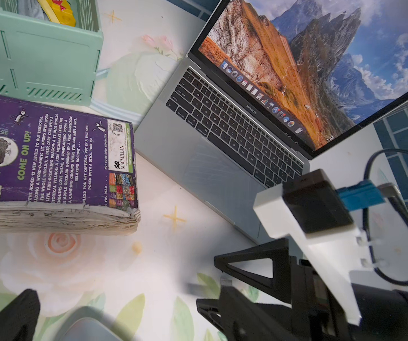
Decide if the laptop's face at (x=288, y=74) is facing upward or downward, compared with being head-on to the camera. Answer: Down
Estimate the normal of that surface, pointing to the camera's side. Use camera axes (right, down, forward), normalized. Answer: [-0.06, 0.58, -0.81]
